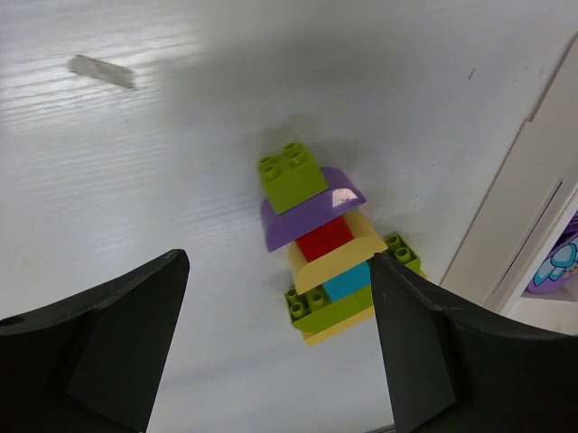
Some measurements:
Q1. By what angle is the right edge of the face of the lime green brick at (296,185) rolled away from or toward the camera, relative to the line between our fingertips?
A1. 4° away

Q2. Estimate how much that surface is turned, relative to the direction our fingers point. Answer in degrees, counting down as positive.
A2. -31

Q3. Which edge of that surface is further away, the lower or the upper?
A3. Lower

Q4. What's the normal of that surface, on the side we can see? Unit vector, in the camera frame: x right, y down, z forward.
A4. (0.07, 0.32, -0.94)

